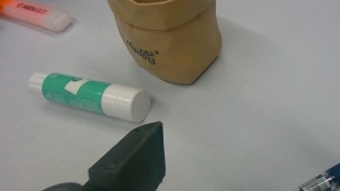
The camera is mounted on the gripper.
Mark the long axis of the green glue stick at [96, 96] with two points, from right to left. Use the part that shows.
[150, 109] and [28, 81]

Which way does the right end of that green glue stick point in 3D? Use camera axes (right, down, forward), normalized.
(0.88, 0.18, -0.44)

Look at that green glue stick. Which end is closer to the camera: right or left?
Right.

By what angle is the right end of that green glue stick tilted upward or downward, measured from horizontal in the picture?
13° down.

